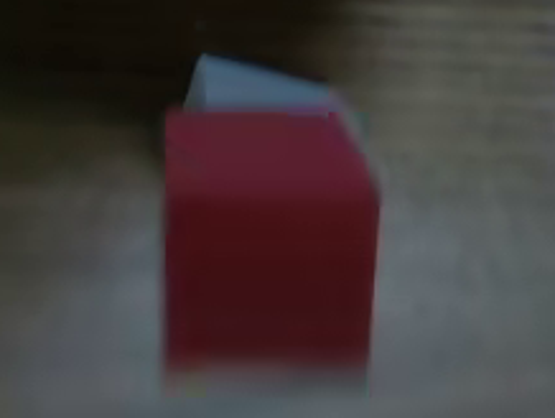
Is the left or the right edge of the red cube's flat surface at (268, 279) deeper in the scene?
right
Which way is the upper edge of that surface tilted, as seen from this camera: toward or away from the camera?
toward
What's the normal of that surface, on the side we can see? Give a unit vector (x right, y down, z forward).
(0.15, 0.36, -0.92)
